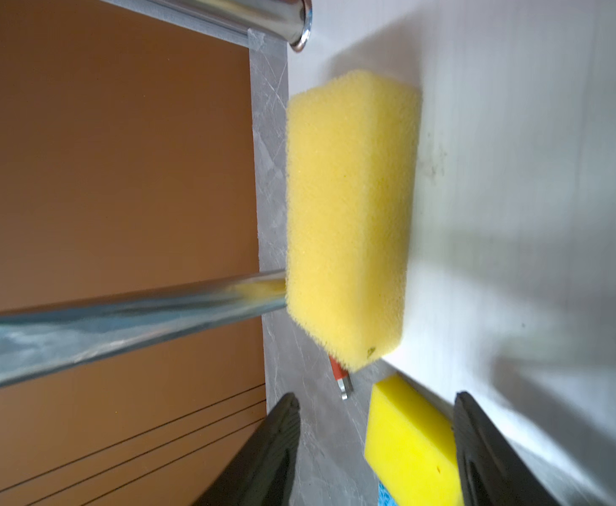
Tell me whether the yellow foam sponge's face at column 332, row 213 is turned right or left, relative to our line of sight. left
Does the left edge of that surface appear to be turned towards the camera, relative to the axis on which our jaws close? no
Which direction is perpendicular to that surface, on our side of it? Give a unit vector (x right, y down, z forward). (-0.88, 0.11, -0.46)
